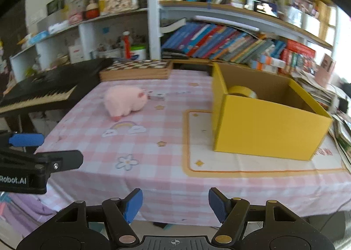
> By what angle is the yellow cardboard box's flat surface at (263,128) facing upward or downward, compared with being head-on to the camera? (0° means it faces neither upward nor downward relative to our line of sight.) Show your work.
Normal (right, down, forward): [-0.13, 0.58, -0.80]
Result: Down by 39°
